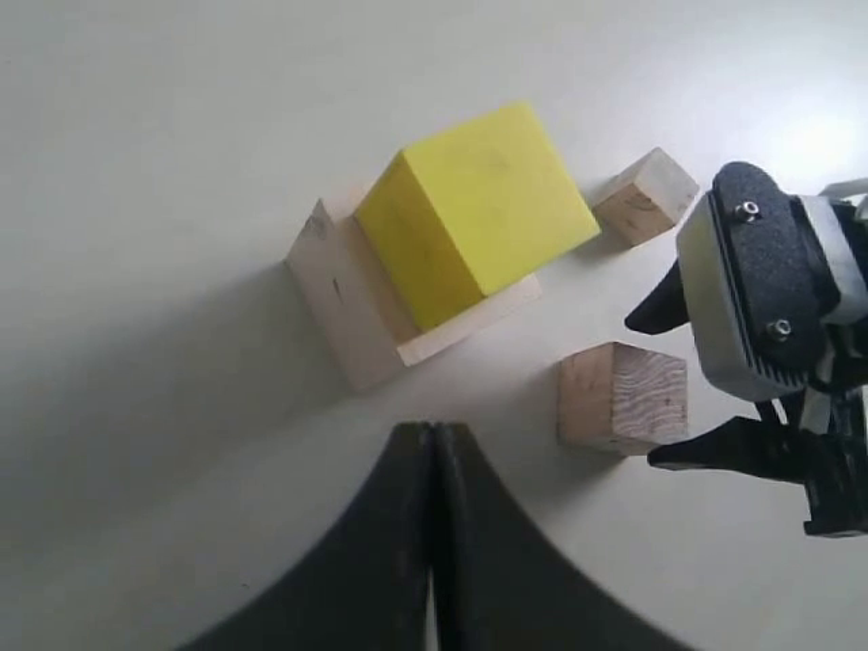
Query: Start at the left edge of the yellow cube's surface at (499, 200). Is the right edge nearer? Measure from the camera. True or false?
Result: false
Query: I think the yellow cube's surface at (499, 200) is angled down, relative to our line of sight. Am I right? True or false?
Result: false
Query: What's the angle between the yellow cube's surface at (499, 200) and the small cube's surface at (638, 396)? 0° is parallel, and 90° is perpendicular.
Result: 1°
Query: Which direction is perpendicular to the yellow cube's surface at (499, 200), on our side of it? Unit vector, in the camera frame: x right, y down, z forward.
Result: x=0.38, y=-0.24, z=-0.89
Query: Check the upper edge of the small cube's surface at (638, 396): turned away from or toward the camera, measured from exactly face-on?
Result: away
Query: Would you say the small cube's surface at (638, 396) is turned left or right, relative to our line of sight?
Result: right
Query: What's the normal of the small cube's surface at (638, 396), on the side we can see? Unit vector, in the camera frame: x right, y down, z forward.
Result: x=0.37, y=-0.23, z=-0.90
